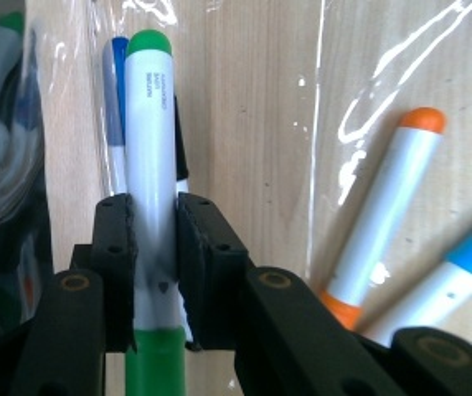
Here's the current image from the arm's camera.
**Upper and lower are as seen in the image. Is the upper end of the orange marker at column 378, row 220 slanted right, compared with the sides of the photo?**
Yes

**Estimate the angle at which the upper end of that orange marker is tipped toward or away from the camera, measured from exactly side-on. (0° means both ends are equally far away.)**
Toward by 5°

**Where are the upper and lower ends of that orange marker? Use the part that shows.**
column 431, row 108 and column 331, row 320

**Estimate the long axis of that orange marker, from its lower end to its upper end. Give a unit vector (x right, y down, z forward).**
(0.33, -0.93, -0.15)

